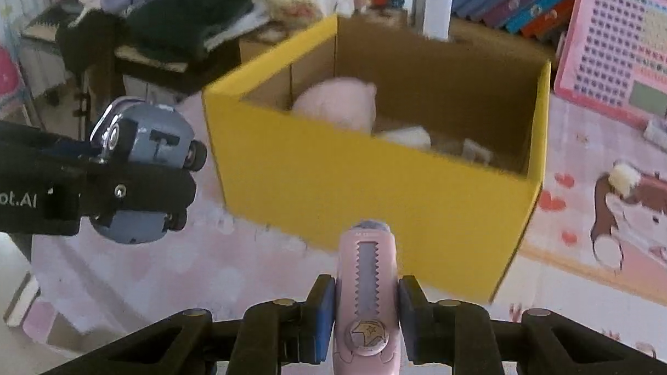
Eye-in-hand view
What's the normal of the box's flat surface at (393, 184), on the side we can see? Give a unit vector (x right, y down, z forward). (-0.45, 0.59, -0.68)
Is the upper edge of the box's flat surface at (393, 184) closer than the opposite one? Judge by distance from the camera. Yes
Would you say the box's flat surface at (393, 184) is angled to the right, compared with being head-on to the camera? No
